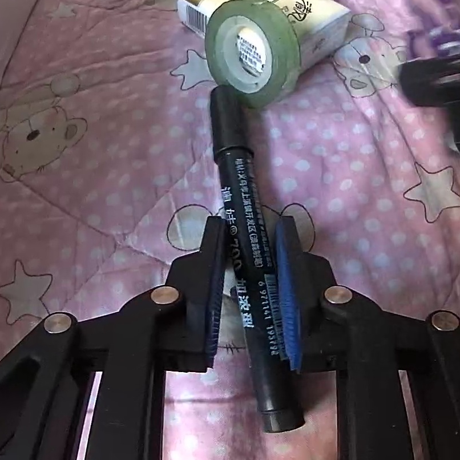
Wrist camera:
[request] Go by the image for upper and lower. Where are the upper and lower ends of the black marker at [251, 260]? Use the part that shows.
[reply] [220, 86] and [284, 431]
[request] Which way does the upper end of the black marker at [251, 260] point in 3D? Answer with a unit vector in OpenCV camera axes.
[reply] x=-0.15, y=-0.94, z=0.30
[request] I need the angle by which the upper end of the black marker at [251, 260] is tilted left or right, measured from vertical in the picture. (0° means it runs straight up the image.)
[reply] Left by 10°
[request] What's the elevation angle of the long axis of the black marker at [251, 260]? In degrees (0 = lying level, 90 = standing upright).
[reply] 1°
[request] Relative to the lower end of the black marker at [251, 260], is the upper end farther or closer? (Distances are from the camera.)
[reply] Farther
